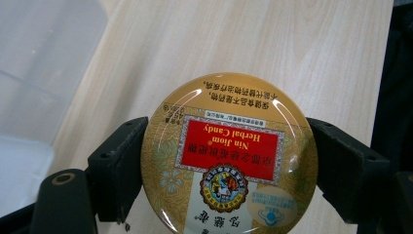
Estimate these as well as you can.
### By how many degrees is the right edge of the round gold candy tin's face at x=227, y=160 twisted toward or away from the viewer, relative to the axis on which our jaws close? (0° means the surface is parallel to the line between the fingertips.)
0°

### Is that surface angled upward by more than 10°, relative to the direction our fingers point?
yes

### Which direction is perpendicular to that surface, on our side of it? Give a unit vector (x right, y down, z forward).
x=0.00, y=-0.12, z=-0.99

